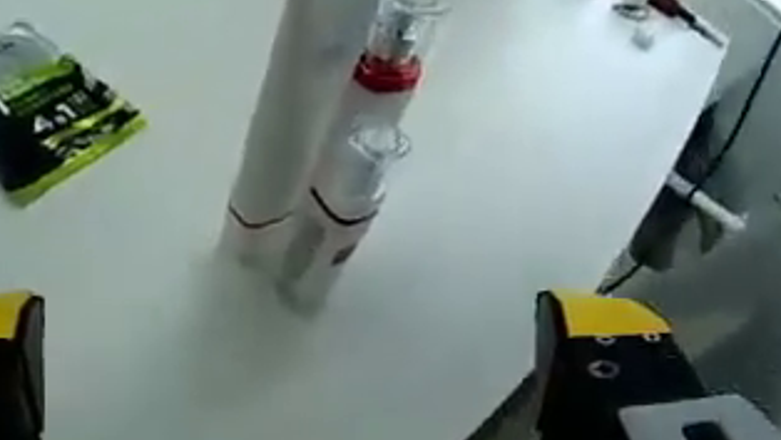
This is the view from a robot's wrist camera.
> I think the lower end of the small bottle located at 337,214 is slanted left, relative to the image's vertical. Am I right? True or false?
True
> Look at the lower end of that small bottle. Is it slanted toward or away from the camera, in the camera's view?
Away
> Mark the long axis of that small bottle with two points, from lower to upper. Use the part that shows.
289,305 and 383,121
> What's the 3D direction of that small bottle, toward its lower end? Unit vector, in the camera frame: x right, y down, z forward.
[-0.39, 0.67, 0.63]
